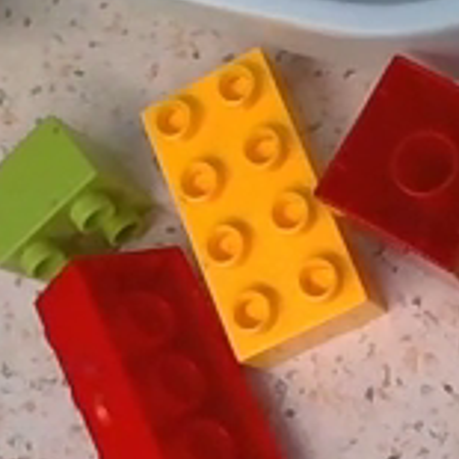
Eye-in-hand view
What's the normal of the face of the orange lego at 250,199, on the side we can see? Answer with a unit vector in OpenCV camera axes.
x=-0.34, y=-0.21, z=-0.91
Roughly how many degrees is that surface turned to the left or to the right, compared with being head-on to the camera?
left by 20°
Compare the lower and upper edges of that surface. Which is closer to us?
lower
